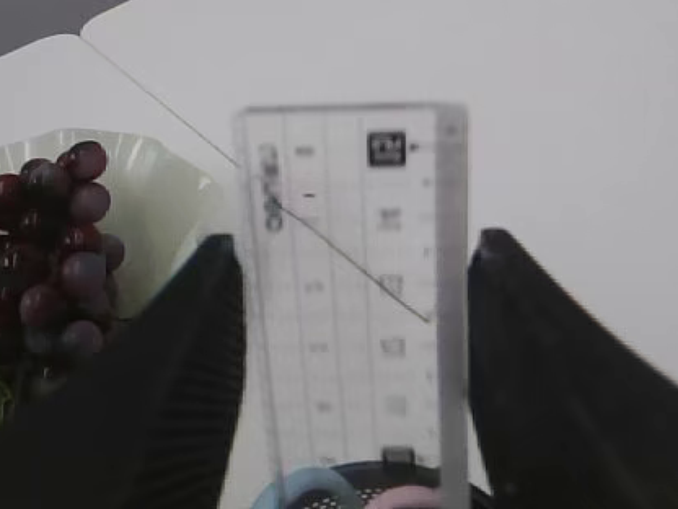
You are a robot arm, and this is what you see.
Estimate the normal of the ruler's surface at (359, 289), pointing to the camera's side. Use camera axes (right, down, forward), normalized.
[-0.02, 0.49, -0.87]
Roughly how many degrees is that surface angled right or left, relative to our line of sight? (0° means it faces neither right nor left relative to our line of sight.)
0°.
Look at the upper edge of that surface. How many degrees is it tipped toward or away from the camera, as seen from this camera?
32° toward.
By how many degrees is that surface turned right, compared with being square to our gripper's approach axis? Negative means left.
-1
